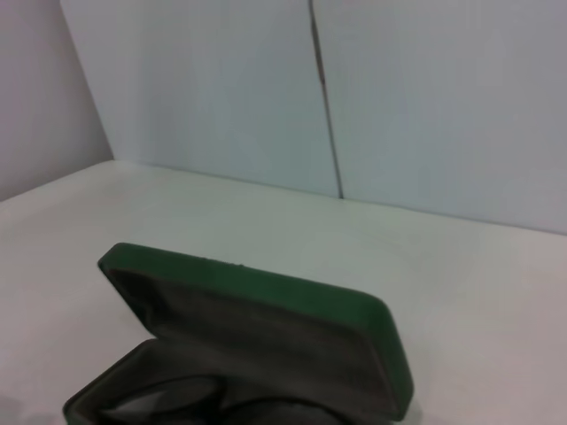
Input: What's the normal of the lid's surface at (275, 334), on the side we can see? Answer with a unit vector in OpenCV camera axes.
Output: x=-0.47, y=0.69, z=-0.55
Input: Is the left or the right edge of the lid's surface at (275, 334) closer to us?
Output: the right edge
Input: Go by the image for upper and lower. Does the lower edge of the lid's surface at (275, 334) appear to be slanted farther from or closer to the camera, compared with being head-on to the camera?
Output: farther from the camera
